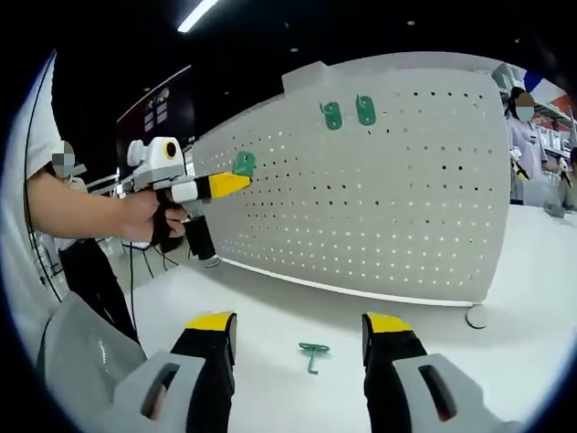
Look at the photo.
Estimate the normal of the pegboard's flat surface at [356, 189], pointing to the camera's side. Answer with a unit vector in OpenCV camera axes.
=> [-0.57, 0.31, -0.76]
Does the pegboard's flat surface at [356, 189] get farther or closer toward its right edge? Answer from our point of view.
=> Closer.
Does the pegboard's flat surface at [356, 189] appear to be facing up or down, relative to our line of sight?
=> Down.
